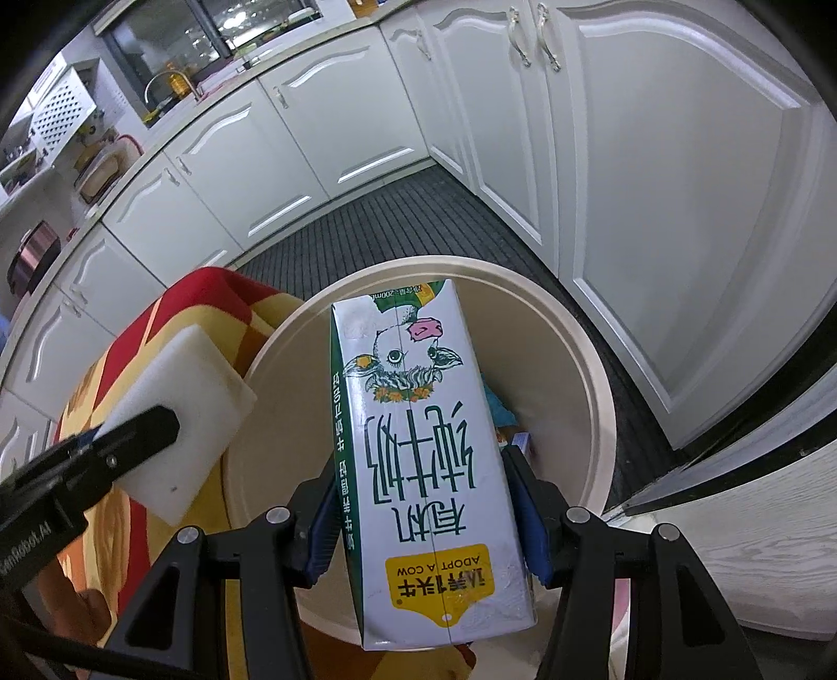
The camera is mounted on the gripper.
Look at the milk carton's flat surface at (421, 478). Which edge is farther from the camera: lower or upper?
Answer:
The upper edge
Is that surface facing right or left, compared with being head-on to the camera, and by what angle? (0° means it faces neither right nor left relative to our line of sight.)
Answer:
Left by 5°
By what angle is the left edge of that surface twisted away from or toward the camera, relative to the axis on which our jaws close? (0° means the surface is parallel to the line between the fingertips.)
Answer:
Away from the camera by 5°
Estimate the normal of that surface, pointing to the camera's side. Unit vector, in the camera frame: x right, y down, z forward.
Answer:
(-0.09, -0.54, -0.84)
